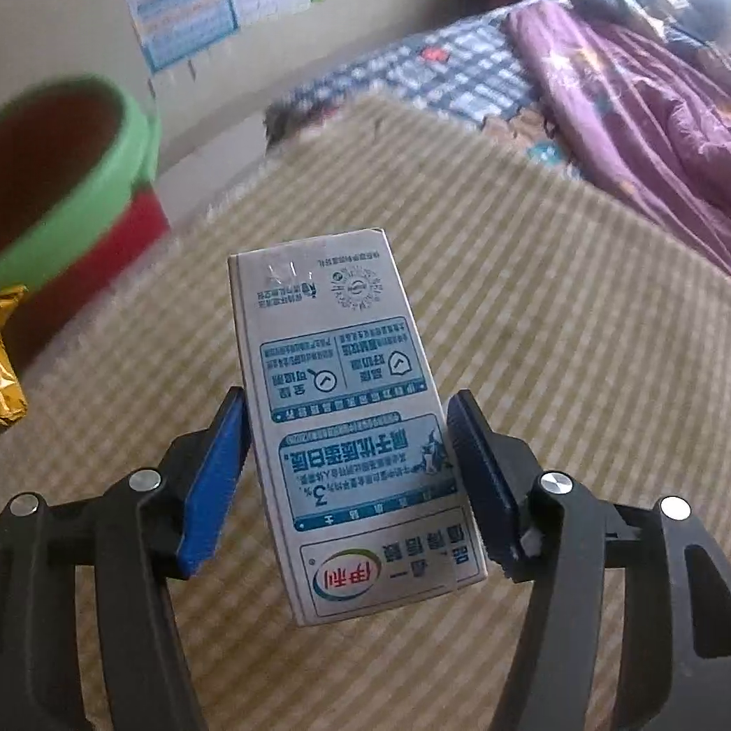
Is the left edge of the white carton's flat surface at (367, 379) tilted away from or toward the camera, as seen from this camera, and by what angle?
toward by 3 degrees
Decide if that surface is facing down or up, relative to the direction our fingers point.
up
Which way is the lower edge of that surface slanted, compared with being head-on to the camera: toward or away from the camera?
toward
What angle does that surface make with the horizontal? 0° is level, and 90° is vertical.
8 degrees
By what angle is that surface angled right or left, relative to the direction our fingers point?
right by 1 degree
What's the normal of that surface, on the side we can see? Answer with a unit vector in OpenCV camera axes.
(0.05, -0.30, -0.95)
